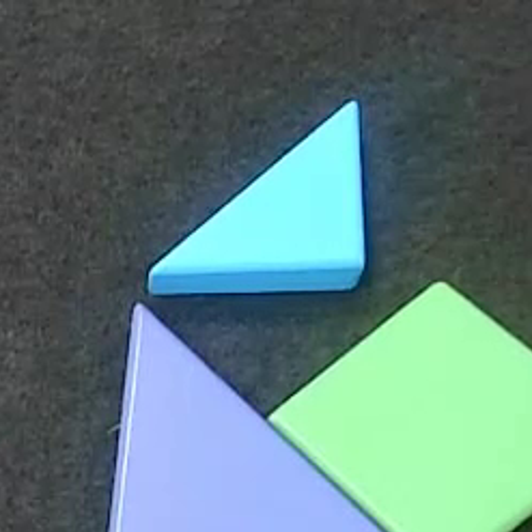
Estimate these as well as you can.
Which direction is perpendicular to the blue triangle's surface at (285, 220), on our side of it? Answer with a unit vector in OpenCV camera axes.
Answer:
x=0.08, y=-0.55, z=-0.83
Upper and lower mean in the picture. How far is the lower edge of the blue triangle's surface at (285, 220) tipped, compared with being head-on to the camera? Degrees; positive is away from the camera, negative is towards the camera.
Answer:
-35
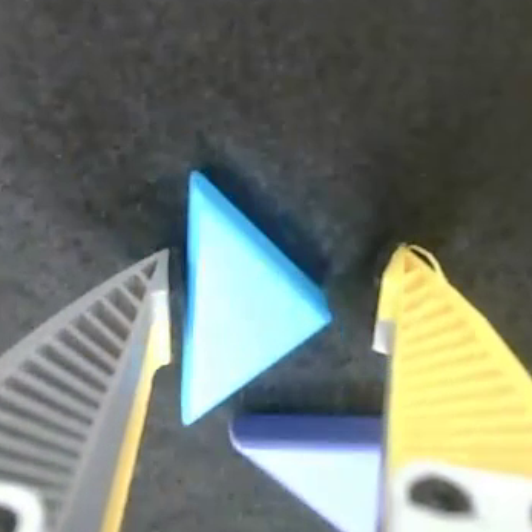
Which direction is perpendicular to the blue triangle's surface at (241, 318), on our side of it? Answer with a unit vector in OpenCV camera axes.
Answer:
x=0.11, y=0.49, z=-0.86
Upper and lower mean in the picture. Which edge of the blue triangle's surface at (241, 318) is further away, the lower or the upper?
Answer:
lower
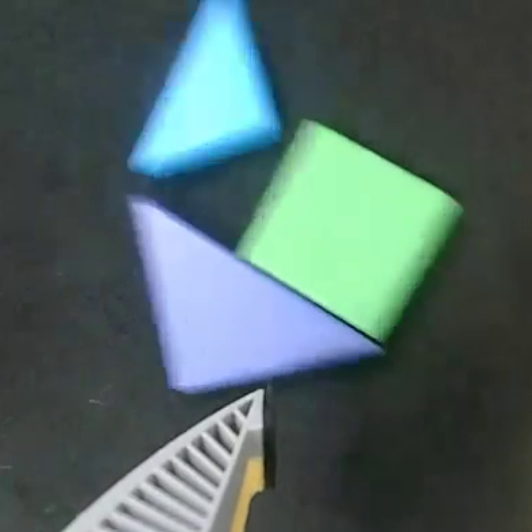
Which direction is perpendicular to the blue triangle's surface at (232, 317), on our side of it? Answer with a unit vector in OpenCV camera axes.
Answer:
x=-0.24, y=-0.17, z=-0.96
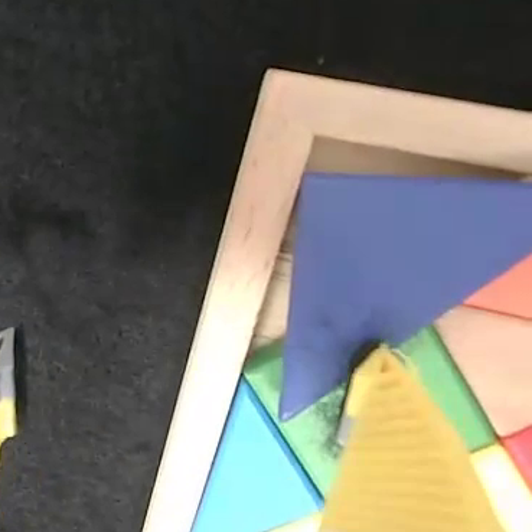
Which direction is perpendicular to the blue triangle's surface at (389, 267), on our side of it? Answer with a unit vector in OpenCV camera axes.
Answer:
x=0.03, y=0.41, z=-0.91
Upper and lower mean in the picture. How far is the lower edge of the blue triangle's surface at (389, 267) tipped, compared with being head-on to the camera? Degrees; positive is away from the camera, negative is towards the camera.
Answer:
24
